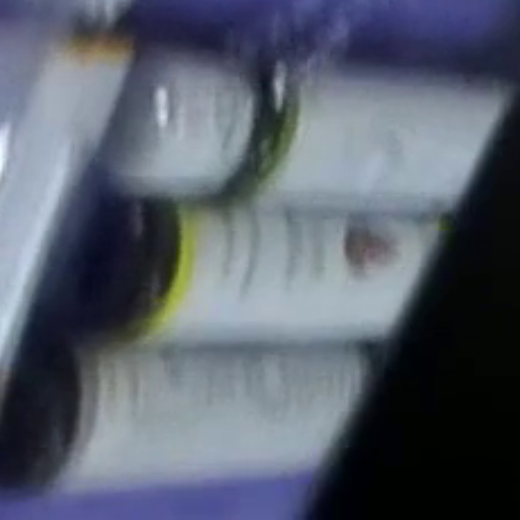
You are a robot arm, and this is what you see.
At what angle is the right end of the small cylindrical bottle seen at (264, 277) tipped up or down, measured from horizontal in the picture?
2 degrees down
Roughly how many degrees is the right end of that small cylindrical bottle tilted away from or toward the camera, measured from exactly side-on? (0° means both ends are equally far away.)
34 degrees away from the camera
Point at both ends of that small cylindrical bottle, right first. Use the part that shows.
(431, 282) and (83, 271)
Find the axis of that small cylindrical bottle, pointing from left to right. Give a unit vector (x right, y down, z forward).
[0.83, 0.10, 0.55]
